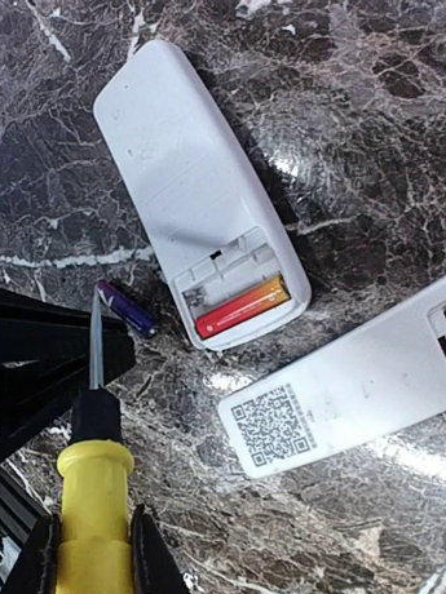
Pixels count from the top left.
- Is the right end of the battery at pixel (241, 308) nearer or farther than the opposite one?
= Nearer
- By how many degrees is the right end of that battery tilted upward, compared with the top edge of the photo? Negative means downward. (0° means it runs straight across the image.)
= 28
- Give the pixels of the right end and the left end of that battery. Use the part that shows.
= (285, 285) and (197, 331)
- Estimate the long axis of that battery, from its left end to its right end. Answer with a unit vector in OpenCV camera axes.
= (0.76, -0.42, -0.49)
